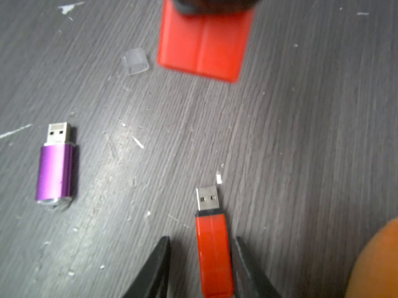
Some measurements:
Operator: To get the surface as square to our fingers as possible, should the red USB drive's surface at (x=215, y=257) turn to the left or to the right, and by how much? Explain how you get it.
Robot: Normal (right, down, forward): (-0.02, -0.27, -0.96)
Fingers: (0.04, -0.46, 0.89)
Result: Turn it 2 degrees left
